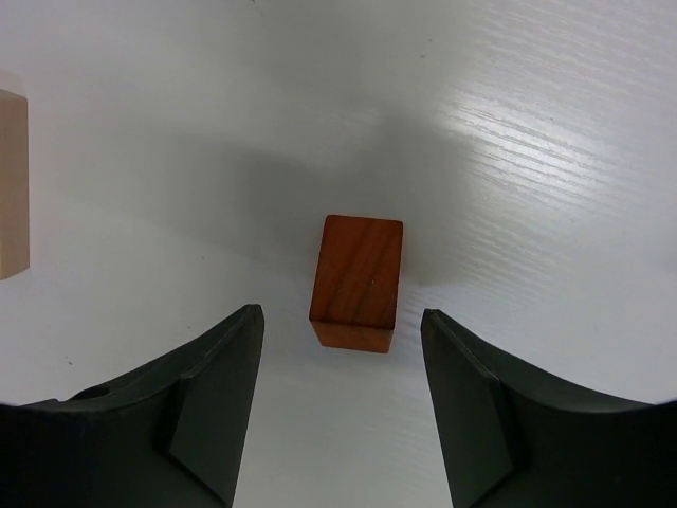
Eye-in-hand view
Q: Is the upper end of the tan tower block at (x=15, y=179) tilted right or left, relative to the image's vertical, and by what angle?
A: 0 degrees
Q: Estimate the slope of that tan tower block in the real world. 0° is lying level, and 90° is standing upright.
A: 0 degrees
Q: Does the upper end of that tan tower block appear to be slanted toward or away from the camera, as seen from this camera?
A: Toward the camera
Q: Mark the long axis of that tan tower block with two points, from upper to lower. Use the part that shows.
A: (x=13, y=73) and (x=15, y=279)
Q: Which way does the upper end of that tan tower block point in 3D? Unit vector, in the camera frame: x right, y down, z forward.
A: (0.28, -0.89, -0.36)
